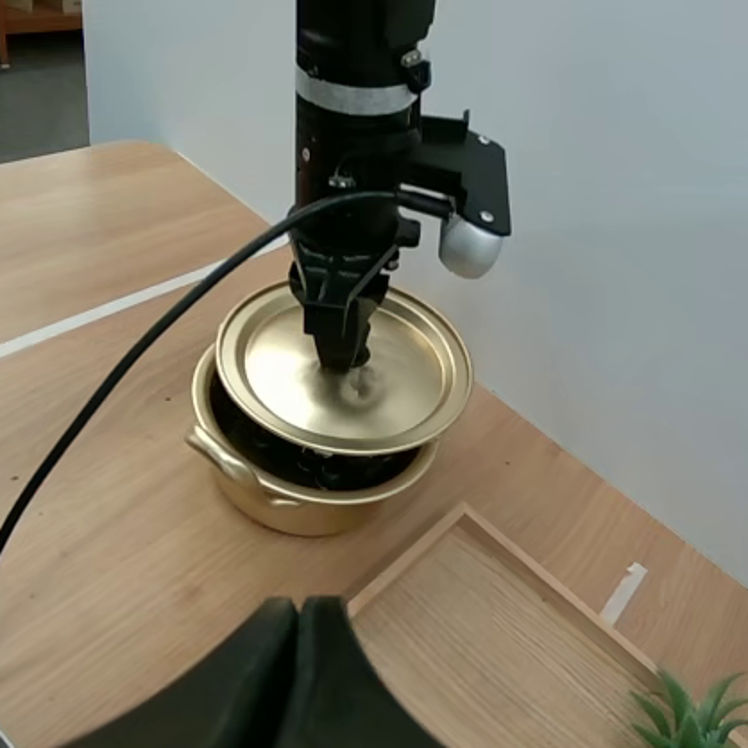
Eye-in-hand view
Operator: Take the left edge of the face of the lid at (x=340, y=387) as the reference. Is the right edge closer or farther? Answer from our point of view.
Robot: Farther
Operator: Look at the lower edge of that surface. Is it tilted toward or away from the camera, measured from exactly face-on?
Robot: Toward the camera
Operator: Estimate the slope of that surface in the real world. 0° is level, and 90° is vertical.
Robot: 2°
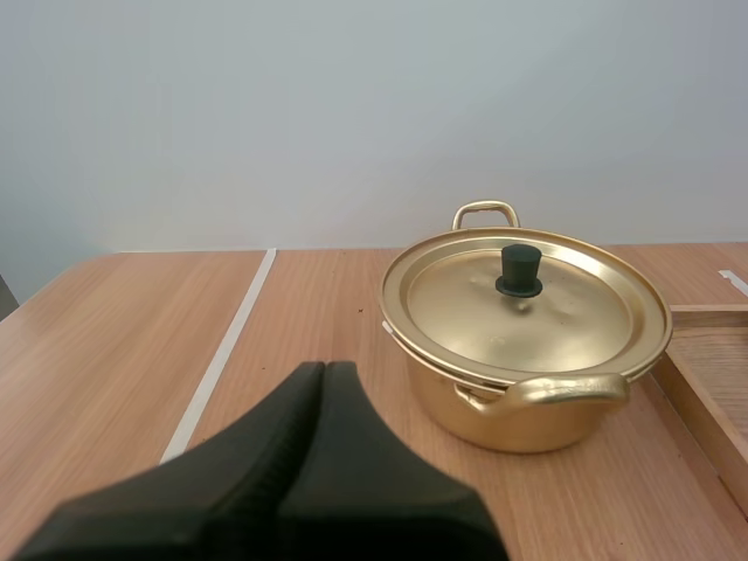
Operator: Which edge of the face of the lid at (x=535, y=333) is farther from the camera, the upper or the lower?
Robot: The upper edge
